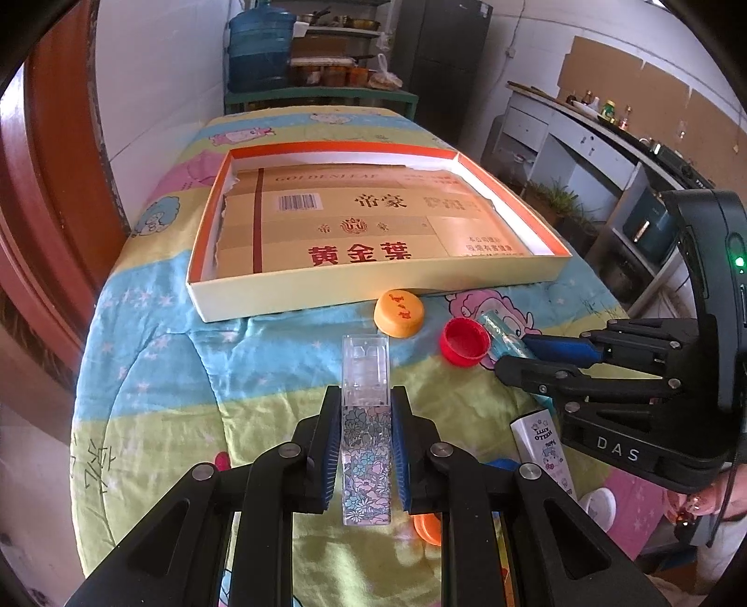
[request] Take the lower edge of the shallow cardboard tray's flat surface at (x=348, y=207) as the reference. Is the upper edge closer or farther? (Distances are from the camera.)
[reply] farther
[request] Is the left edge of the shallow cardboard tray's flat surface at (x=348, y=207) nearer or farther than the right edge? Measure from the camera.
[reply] nearer
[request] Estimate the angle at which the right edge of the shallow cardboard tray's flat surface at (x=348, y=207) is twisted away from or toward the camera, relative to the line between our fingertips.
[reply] away from the camera by 7 degrees
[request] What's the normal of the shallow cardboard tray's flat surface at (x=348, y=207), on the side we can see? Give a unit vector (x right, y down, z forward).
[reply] [0.15, -0.67, -0.73]
